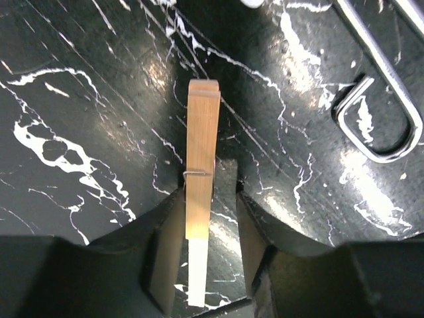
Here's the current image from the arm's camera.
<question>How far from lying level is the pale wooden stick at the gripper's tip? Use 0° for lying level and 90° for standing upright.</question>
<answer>4°</answer>
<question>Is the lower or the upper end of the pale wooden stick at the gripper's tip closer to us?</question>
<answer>upper</answer>
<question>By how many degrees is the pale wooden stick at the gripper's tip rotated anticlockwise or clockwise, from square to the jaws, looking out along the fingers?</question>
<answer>clockwise by 3°</answer>
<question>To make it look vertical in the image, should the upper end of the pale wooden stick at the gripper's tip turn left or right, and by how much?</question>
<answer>turn it left by 2°</answer>
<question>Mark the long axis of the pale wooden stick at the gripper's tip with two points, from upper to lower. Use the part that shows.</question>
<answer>(203, 80) and (194, 306)</answer>
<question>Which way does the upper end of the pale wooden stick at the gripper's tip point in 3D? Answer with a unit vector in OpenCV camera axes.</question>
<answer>[0.06, -0.80, -0.60]</answer>
